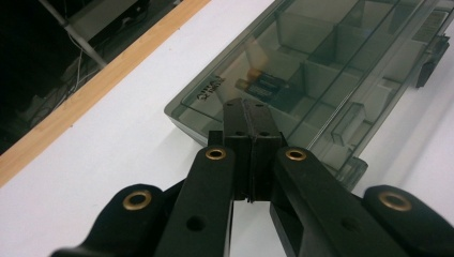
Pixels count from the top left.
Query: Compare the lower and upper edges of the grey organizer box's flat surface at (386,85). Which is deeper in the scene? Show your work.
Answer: Normal (right, down, forward): (-0.35, -0.56, -0.75)
Result: Upper
